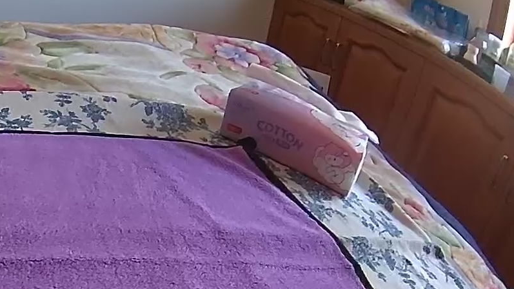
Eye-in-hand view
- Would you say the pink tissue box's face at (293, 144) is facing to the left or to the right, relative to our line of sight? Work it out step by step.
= Normal (right, down, forward): [-0.28, 0.22, -0.94]
Result: left
